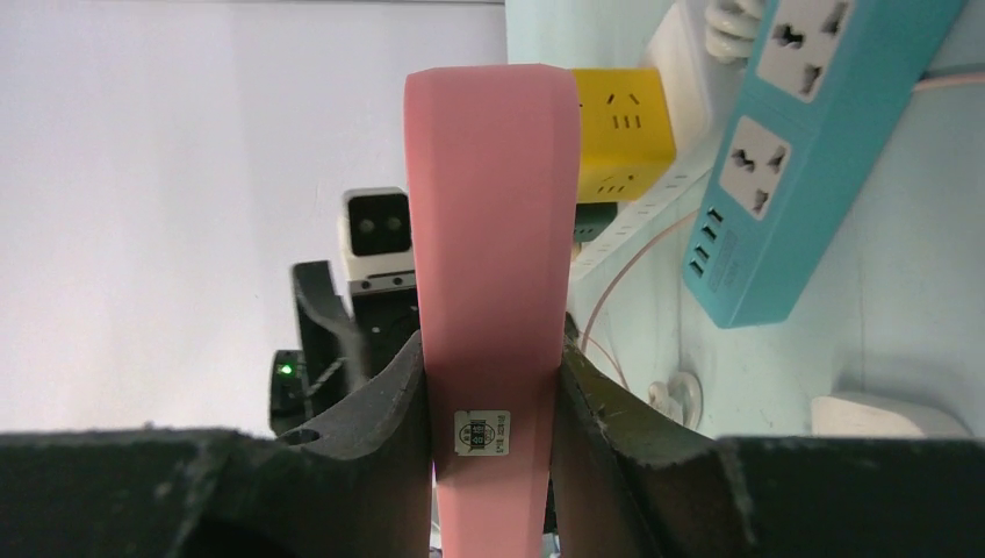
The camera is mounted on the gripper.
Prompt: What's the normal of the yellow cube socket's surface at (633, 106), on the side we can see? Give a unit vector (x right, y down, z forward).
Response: [0.10, -0.27, -0.96]

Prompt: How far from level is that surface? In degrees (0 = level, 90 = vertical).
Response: 88 deg.

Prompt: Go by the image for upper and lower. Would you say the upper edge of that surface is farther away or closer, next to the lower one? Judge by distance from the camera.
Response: Farther away.

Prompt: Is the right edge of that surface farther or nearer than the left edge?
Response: Farther.

